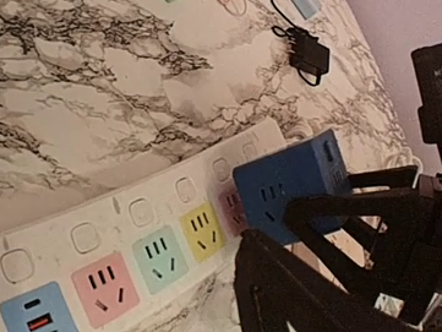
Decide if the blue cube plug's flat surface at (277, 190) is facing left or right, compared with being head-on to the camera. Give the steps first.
Normal (right, down, forward): (-0.46, 0.15, -0.88)
Result: left
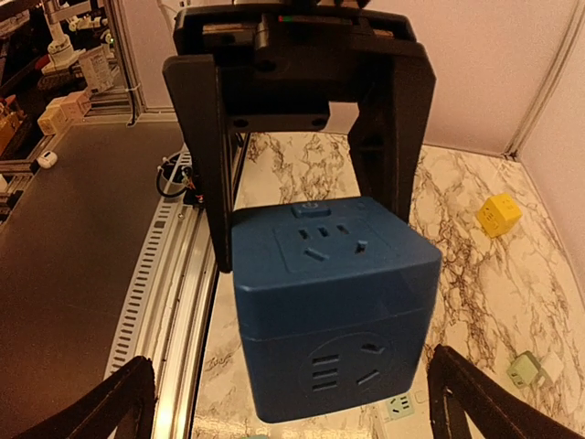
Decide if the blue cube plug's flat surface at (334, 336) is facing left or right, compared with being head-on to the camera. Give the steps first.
Normal (right, down, forward): (0.19, 0.33, -0.93)
Result: right
